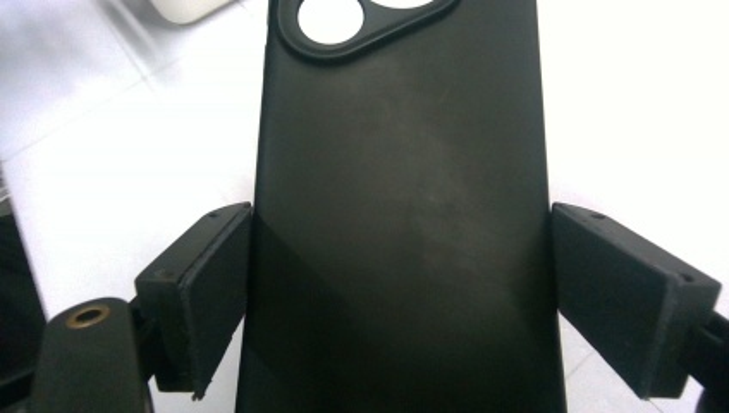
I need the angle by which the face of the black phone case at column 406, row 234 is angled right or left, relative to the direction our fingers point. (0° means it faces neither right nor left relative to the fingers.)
Left by 1 degree
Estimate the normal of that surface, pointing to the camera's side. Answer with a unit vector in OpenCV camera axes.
[-0.01, -0.15, -0.99]
